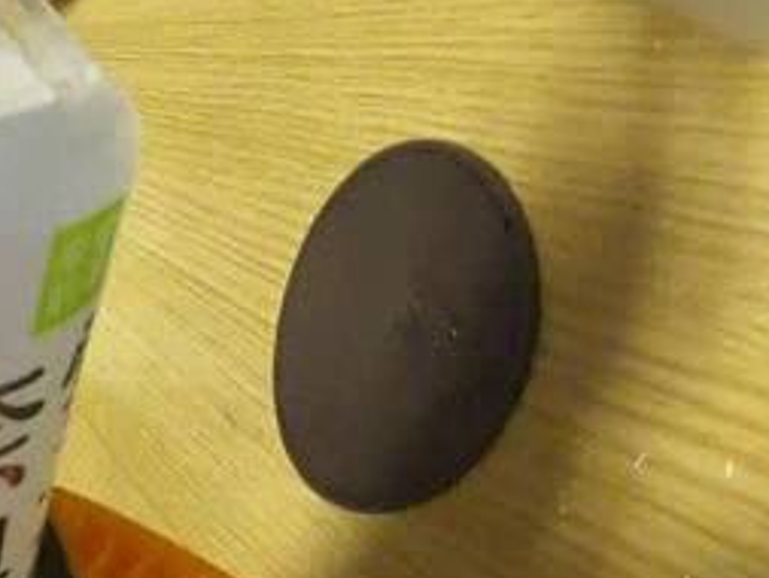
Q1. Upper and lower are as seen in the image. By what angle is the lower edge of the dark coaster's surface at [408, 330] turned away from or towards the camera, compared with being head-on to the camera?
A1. 5 degrees towards

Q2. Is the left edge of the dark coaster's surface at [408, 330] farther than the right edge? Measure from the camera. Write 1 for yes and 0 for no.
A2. 1

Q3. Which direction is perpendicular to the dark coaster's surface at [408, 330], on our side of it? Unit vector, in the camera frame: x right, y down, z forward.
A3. x=-0.70, y=-0.09, z=-0.71

